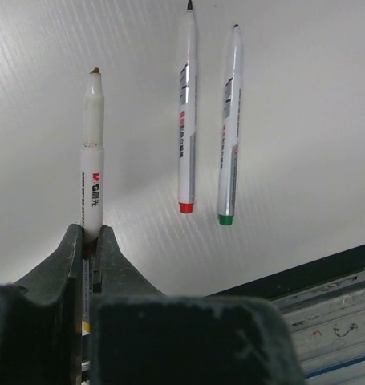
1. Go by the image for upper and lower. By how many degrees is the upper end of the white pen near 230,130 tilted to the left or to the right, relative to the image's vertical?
3 degrees right
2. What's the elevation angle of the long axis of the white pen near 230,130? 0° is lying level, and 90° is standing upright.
3 degrees
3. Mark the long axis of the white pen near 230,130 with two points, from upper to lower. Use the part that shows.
236,25 and 225,225
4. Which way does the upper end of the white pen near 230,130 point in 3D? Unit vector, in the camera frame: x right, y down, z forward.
x=0.04, y=-0.99, z=-0.15
